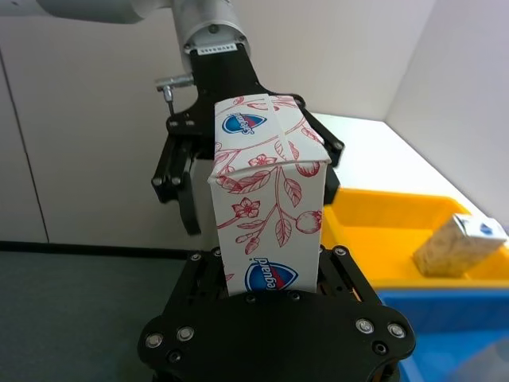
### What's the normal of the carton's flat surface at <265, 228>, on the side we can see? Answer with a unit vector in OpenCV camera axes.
x=0.06, y=0.52, z=-0.85

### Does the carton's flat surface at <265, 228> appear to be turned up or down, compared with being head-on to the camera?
down

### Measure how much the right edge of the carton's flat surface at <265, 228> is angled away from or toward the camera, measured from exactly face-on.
6 deg away from the camera

